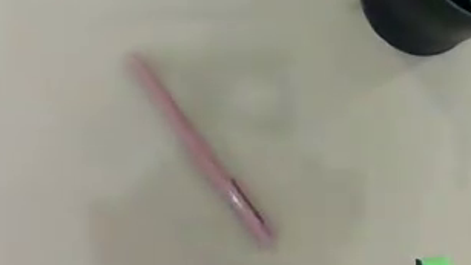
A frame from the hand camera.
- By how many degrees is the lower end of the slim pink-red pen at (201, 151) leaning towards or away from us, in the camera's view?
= Towards by 2°
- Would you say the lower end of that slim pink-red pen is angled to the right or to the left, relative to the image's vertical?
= Right
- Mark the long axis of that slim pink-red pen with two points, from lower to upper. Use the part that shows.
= (272, 244) and (131, 56)
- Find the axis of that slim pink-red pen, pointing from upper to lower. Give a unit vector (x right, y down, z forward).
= x=0.60, y=0.80, z=-0.02
